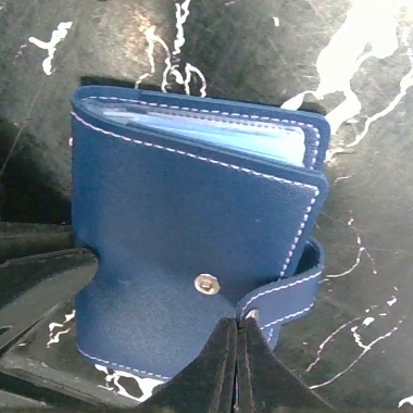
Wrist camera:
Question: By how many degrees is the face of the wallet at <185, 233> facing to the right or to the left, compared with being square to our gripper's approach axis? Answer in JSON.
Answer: {"direction": "left", "degrees": 9}

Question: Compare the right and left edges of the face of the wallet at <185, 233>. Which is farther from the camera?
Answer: the left edge

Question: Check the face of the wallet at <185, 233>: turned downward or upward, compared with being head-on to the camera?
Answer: down

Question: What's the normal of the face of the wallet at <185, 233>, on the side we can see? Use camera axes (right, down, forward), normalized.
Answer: x=-0.20, y=0.50, z=-0.84

